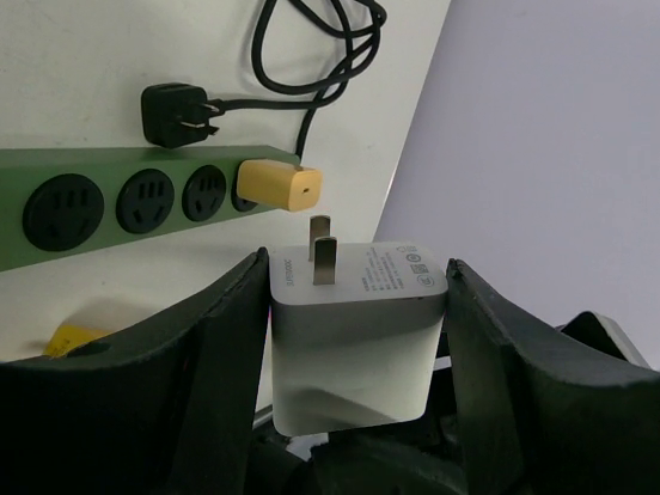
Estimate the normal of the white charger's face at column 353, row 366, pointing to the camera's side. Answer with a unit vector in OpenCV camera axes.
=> x=0.13, y=0.55, z=-0.83
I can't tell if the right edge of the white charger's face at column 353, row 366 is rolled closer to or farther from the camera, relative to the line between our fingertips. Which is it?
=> farther from the camera
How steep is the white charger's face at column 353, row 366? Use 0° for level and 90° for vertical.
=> 52°
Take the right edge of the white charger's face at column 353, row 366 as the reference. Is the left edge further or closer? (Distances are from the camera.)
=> closer
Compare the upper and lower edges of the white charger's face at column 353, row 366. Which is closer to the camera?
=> the upper edge
